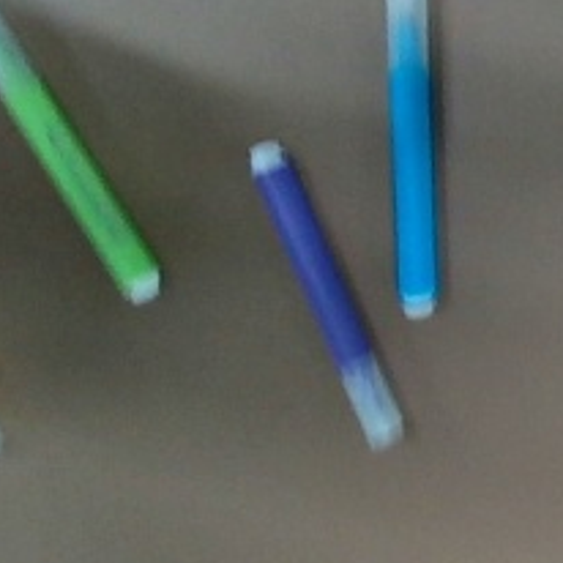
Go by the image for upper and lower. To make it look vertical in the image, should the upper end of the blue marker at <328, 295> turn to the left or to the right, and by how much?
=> turn it 23° right
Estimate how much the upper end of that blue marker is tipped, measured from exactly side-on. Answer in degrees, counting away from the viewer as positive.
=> -11
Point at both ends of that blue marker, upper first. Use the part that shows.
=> <263, 142> and <391, 444>
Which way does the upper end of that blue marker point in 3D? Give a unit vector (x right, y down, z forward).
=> [-0.37, -0.91, -0.16]
